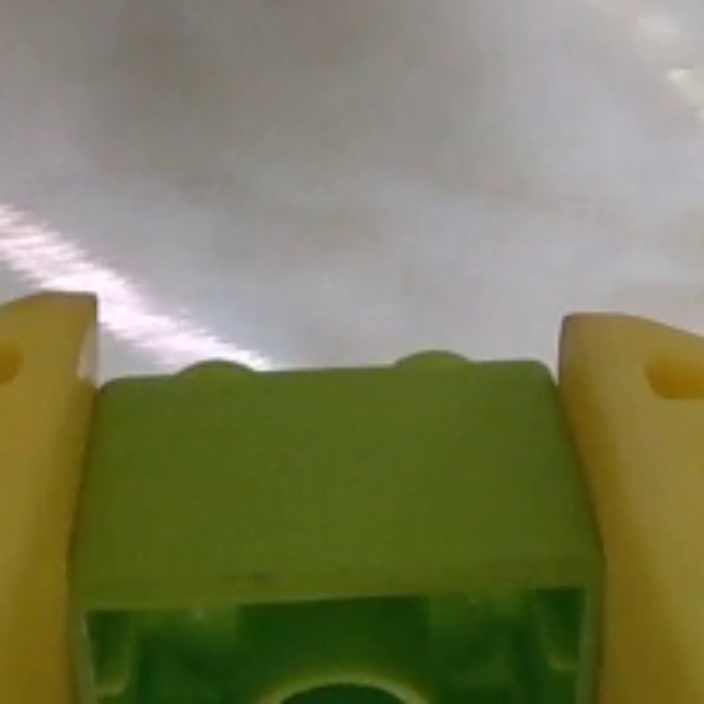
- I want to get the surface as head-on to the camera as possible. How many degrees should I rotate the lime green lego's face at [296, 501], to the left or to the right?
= turn it right by 2 degrees
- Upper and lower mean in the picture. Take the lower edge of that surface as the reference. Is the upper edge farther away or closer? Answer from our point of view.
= farther away
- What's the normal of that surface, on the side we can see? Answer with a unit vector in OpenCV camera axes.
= [-0.01, -0.72, -0.69]
